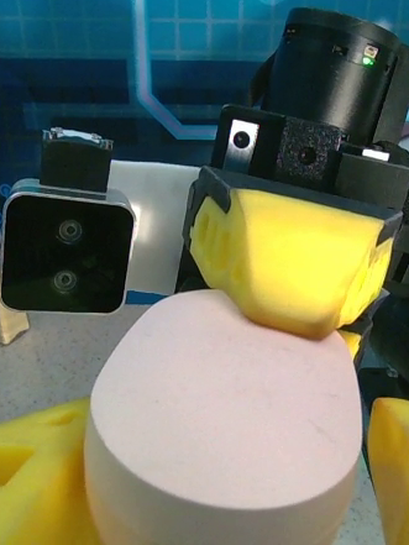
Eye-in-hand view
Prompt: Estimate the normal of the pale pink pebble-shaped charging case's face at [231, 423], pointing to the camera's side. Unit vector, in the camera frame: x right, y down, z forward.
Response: x=0.14, y=-0.85, z=-0.51

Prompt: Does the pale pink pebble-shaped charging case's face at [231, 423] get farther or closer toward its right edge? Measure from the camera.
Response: Farther.

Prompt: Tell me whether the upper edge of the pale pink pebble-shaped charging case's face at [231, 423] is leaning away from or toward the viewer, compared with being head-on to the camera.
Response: Away.

